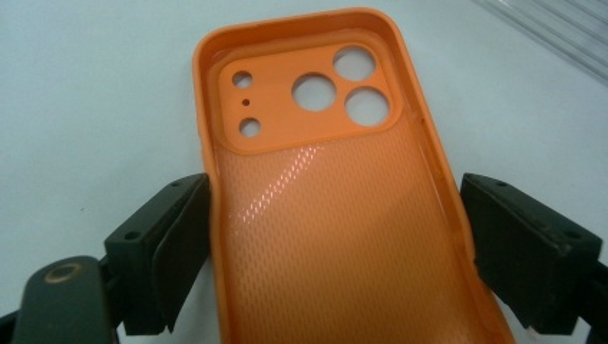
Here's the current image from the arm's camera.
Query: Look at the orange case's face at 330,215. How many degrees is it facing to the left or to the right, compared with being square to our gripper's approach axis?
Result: left by 1°
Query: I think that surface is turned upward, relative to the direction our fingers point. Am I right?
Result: yes
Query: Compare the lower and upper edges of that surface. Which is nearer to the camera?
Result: lower
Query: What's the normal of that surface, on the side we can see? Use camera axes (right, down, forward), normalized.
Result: [-0.01, -0.33, -0.94]
